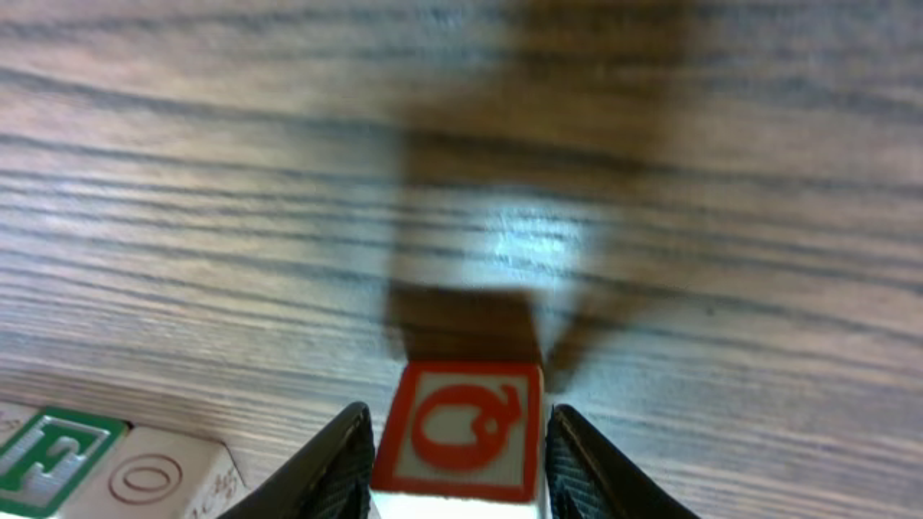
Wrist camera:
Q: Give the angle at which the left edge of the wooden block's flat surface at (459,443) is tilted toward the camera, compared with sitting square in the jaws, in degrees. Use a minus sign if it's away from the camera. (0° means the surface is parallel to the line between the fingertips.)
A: -7
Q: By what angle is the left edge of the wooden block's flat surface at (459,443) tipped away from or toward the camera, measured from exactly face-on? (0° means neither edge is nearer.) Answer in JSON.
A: {"direction": "away", "degrees": 8}
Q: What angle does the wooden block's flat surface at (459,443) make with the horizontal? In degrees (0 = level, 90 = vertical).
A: 85°
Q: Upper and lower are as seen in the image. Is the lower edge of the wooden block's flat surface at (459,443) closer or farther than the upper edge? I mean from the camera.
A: Closer
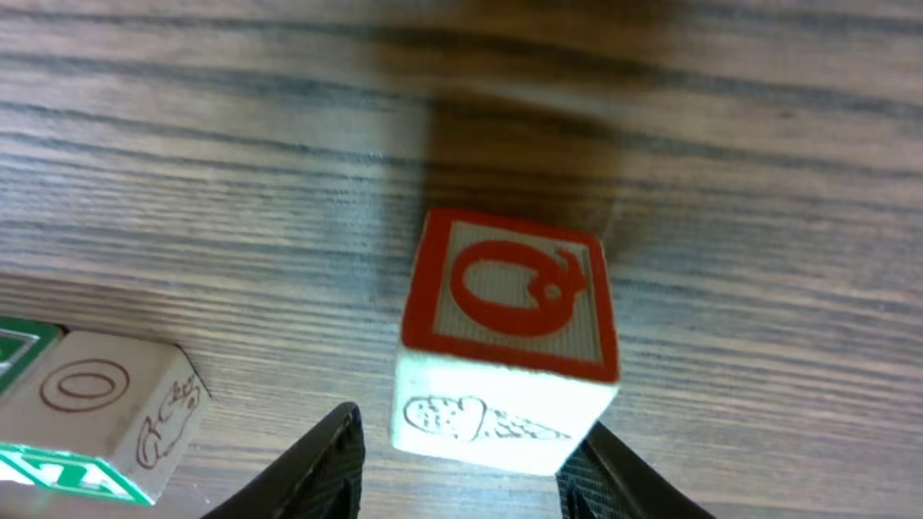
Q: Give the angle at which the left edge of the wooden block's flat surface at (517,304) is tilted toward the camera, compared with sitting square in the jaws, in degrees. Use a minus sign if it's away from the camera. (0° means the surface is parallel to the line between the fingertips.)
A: 6
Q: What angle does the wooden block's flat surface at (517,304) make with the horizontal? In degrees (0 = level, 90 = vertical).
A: 84°
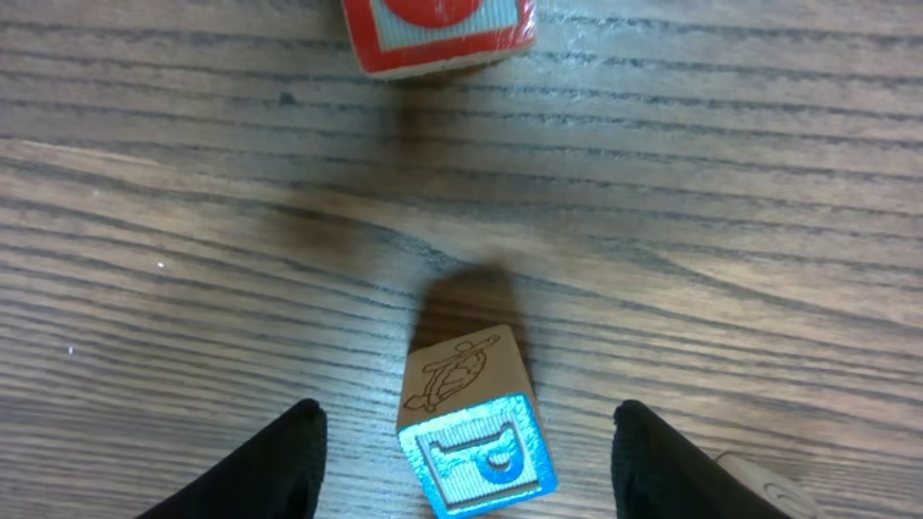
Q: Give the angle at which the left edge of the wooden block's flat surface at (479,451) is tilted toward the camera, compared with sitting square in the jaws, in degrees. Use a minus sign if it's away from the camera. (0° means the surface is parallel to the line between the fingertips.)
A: 0
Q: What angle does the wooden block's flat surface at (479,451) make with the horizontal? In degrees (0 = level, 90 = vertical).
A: 1°
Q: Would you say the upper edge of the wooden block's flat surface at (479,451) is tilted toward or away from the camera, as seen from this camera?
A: Toward
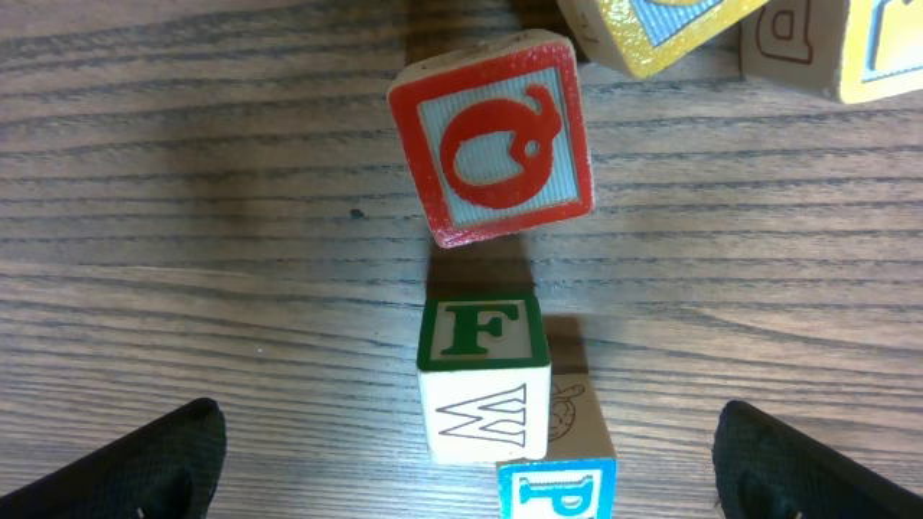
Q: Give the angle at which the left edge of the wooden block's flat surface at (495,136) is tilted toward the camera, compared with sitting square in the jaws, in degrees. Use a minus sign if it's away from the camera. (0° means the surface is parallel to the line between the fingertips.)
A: 0
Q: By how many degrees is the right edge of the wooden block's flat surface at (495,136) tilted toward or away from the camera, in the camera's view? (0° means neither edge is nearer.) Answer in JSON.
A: {"direction": "away", "degrees": 4}
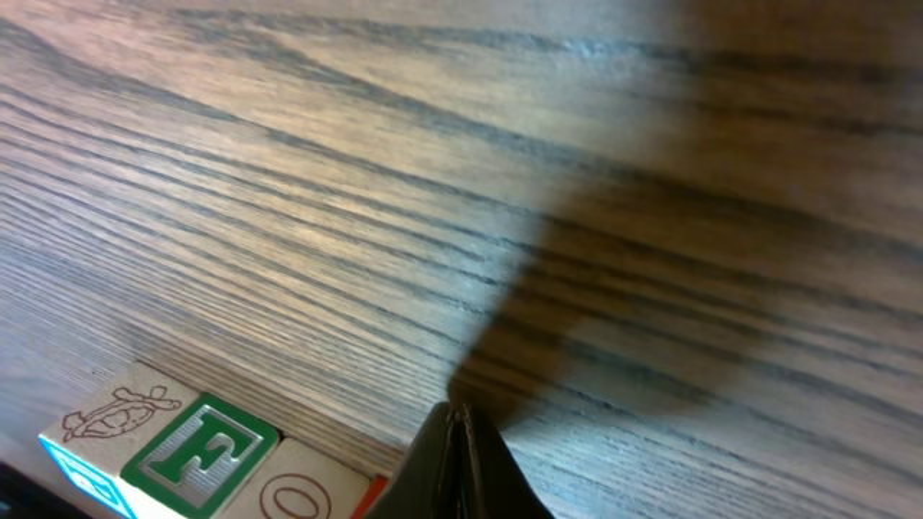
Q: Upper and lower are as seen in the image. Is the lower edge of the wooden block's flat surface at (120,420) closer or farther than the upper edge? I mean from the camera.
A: Closer
